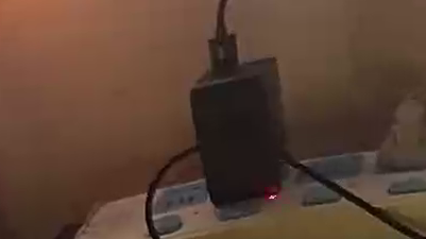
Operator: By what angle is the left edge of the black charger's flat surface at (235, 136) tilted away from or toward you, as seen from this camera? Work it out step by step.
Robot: Normal (right, down, forward): [-0.08, 0.29, -0.95]
Result: 3° away
